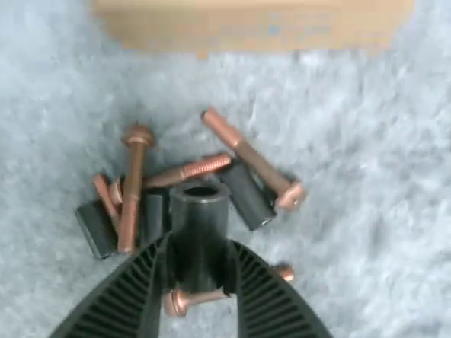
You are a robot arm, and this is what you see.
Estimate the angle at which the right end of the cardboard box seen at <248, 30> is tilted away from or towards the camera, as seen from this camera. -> towards the camera by 6 degrees
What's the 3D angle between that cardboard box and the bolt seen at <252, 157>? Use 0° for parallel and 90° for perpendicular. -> 41 degrees
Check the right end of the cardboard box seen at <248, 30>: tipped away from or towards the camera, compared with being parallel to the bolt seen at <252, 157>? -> away from the camera
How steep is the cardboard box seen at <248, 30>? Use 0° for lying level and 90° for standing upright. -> 5 degrees
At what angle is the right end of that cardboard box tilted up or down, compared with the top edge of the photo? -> 0 degrees
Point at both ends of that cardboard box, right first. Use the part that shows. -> <408, 31> and <97, 28>
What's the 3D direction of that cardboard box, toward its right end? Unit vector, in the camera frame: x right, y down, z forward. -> [0.99, 0.07, -0.13]
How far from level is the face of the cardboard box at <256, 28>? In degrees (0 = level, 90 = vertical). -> 89 degrees
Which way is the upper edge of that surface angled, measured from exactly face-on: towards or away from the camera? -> towards the camera
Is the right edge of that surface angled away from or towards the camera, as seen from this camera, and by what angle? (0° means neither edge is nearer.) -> towards the camera by 7 degrees
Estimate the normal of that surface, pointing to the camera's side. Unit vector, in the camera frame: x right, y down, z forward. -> [-0.08, 0.99, -0.08]
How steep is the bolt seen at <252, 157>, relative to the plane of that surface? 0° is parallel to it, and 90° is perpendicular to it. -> 40 degrees
